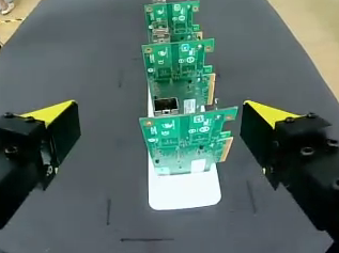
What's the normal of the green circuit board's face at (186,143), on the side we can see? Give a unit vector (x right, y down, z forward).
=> (0.06, 0.84, -0.53)
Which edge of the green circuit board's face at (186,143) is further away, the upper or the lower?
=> Lower
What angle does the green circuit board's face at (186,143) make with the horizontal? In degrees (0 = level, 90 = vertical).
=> 89°
